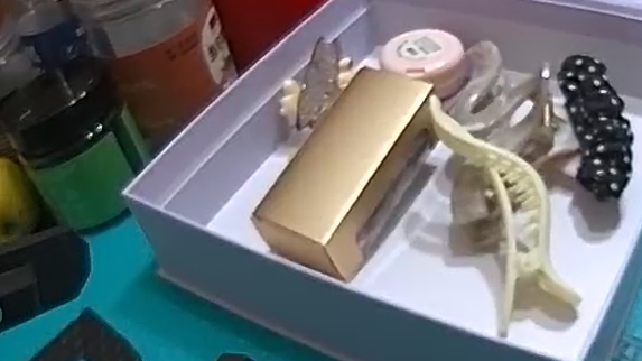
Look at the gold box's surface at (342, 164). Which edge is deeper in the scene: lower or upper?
upper
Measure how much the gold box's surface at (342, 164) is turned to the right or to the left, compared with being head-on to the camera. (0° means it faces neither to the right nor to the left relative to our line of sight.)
left by 20°
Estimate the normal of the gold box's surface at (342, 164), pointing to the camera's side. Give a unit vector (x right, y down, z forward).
(-0.30, -0.55, -0.78)
